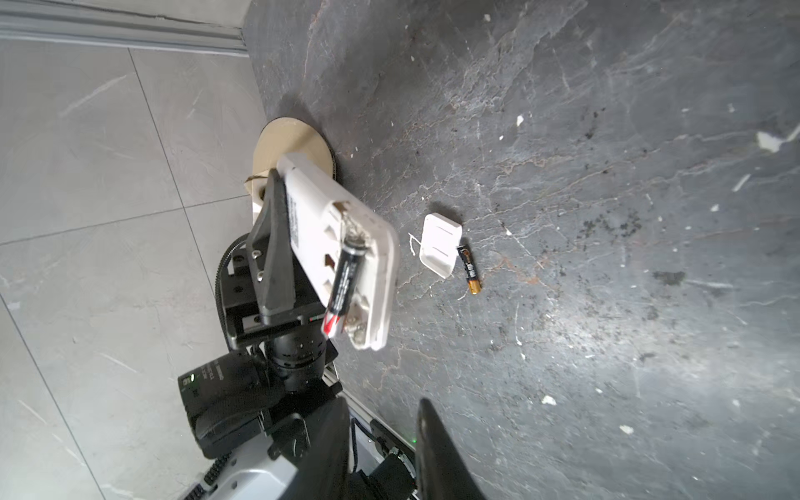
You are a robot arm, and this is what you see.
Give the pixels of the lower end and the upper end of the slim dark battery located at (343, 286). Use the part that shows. (330, 337) and (356, 237)
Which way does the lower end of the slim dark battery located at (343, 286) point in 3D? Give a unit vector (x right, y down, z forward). (-0.30, 0.86, 0.41)
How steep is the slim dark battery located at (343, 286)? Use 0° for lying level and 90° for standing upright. 13°
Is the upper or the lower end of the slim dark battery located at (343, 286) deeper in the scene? lower
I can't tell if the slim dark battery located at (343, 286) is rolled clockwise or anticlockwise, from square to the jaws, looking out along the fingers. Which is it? clockwise
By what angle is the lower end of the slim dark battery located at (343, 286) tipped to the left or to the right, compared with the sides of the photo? left by 14°
